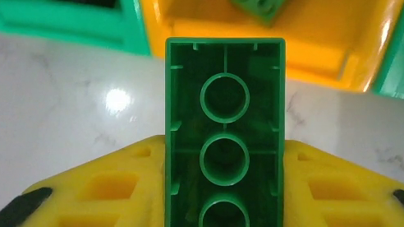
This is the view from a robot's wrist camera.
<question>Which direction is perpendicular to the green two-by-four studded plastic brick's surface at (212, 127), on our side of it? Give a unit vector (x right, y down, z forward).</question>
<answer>(-0.08, 0.11, -0.99)</answer>
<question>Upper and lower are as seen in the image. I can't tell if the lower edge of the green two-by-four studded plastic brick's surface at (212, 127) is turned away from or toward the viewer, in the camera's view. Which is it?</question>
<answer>away from the viewer</answer>
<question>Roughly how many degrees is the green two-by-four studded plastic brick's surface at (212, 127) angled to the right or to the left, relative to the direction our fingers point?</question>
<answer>to the left by 1 deg</answer>
